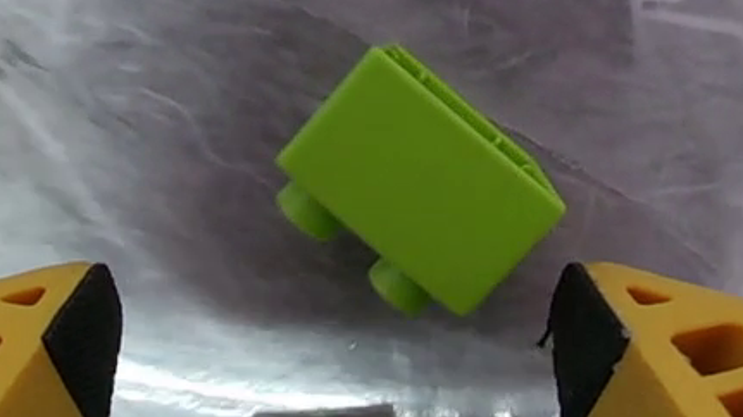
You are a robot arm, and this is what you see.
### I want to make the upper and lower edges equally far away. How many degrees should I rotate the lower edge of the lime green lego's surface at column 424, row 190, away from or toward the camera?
turn it toward the camera by 14 deg

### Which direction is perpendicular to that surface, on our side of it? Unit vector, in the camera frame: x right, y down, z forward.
x=-0.10, y=0.26, z=-0.96

